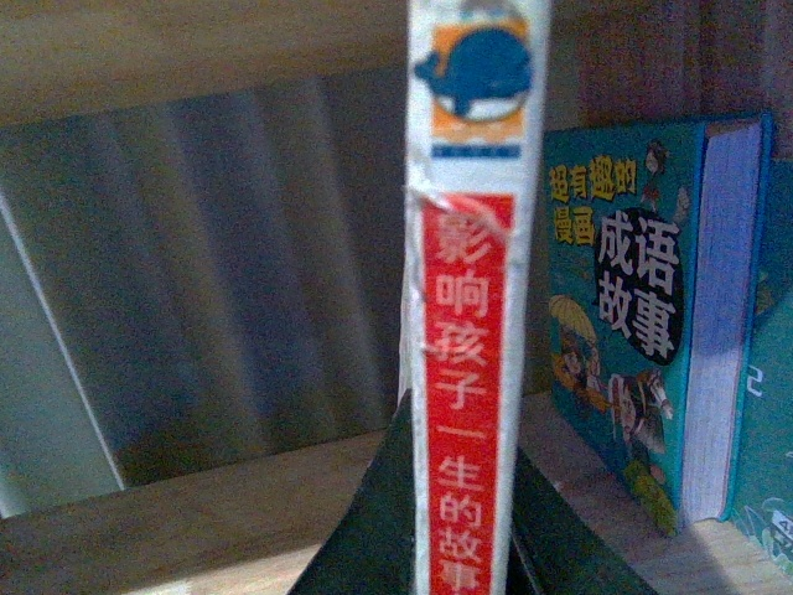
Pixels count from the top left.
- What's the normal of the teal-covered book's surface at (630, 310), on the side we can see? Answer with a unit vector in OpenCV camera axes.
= (-0.98, 0.17, -0.10)
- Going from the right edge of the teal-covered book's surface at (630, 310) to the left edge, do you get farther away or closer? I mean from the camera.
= farther away
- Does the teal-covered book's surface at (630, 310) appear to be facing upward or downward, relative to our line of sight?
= down
